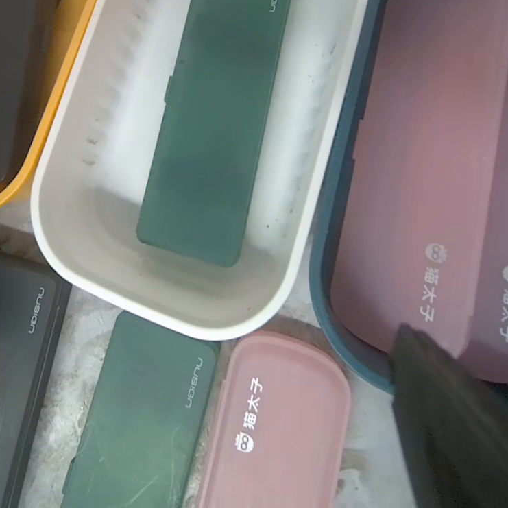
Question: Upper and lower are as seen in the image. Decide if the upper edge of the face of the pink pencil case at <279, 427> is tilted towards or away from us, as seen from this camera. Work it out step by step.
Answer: Normal (right, down, forward): (-0.01, 0.09, -1.00)
Result: Towards

